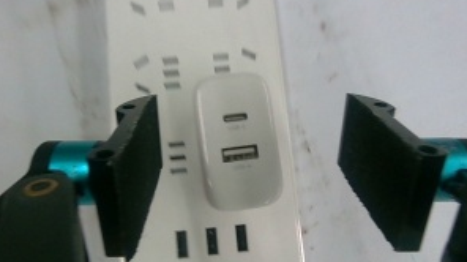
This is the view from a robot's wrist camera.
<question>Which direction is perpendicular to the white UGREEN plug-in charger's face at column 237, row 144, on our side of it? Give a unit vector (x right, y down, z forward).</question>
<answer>x=0.07, y=-0.15, z=-0.99</answer>
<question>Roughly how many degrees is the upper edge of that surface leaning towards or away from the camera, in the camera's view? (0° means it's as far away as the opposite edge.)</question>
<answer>Away from the camera by 7°</answer>
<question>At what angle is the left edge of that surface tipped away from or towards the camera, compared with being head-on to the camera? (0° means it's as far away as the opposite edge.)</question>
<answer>Towards the camera by 5°</answer>
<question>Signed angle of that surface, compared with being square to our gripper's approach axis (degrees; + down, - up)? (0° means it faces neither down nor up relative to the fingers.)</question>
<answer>-25</answer>
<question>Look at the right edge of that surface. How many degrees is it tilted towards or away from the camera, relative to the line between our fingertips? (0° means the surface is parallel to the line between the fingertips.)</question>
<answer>Away from the camera by 2°</answer>
